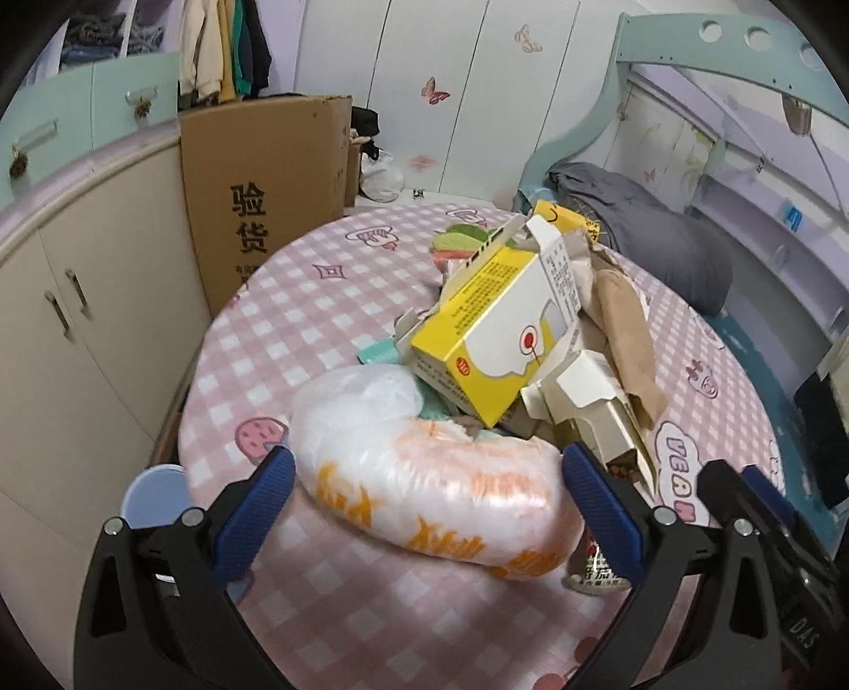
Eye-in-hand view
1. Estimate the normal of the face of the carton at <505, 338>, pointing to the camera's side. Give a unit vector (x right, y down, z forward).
[0.55, 0.19, -0.81]
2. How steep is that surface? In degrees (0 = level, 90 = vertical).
60 degrees
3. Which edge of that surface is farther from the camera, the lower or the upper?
lower
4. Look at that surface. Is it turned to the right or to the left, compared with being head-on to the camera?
right
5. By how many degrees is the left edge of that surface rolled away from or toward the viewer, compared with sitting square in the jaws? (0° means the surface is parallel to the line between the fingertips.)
33 degrees toward
